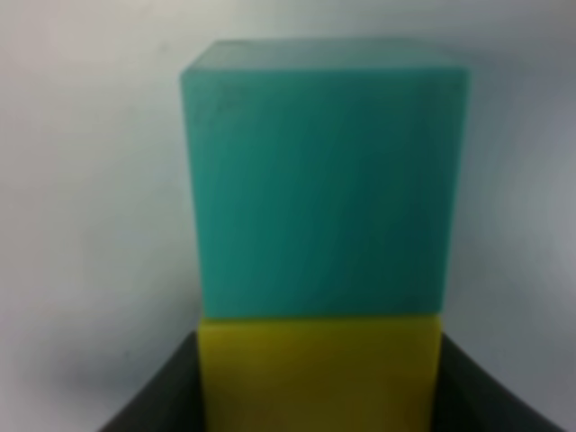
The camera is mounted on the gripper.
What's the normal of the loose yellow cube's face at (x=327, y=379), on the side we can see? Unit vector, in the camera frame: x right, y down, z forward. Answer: (0.05, 0.38, -0.93)
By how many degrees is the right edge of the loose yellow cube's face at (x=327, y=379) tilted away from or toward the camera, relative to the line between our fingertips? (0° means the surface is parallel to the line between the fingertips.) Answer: 3 deg away
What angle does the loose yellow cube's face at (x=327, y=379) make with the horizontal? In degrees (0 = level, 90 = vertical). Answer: 3 deg
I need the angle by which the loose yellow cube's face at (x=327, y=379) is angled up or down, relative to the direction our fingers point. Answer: 0 deg
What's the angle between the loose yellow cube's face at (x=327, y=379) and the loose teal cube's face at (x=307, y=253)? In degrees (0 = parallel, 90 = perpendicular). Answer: 2 deg
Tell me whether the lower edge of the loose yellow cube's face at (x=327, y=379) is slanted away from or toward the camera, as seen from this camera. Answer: away
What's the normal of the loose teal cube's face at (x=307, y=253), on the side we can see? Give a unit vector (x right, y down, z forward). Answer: (0.06, 0.41, -0.91)
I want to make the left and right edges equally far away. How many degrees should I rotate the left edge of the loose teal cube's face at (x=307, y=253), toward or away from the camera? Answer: turn it 6 deg away from the camera
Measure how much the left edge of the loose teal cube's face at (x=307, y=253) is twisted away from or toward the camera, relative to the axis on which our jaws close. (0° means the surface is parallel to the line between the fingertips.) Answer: 3 deg toward
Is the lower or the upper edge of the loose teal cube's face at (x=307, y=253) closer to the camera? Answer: upper
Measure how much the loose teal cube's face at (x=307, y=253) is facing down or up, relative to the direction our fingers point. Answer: 2 deg down
